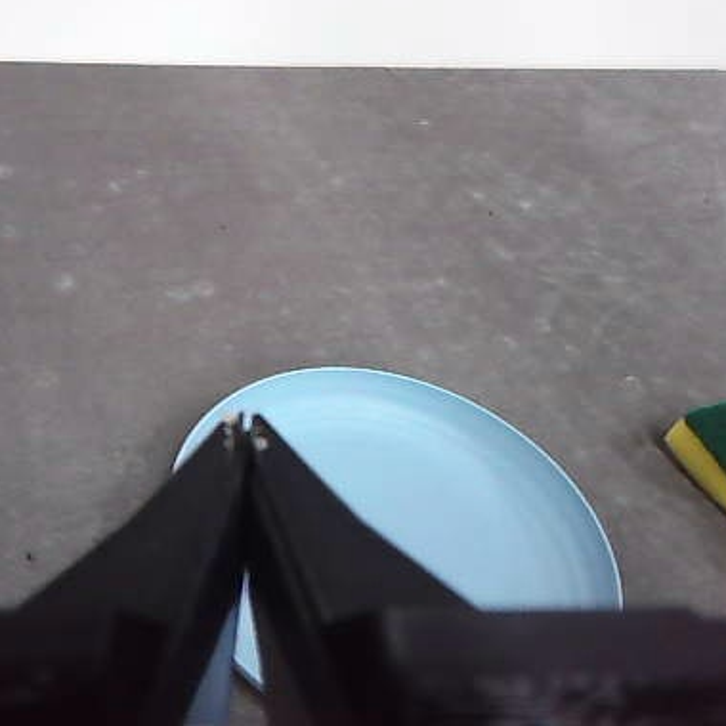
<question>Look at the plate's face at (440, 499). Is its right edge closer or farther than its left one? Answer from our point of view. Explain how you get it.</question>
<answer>Normal (right, down, forward): x=0.20, y=-0.74, z=-0.64
Result: farther</answer>
